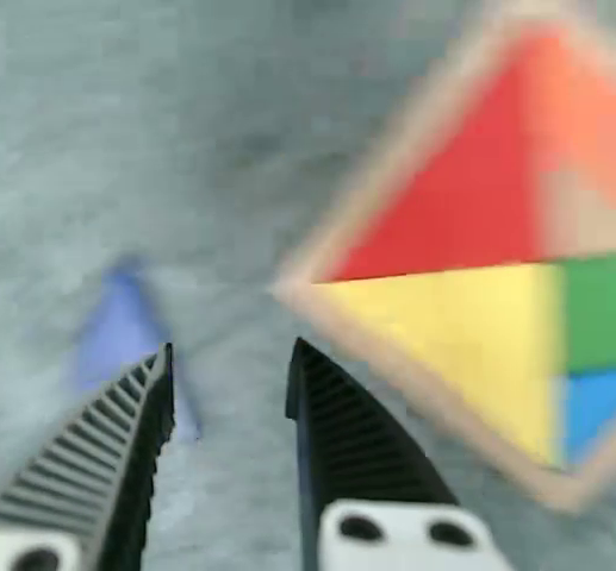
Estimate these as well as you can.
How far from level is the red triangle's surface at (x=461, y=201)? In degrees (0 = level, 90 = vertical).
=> 1°
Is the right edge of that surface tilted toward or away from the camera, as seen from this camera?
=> away
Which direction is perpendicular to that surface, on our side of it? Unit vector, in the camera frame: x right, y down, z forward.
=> [0.09, 0.16, -0.98]
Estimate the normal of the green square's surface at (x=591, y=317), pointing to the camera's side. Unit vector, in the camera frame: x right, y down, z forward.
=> [0.11, 0.16, -0.98]
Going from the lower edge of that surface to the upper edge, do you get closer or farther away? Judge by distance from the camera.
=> closer
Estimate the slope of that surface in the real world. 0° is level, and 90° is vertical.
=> 1°
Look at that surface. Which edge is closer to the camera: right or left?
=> left
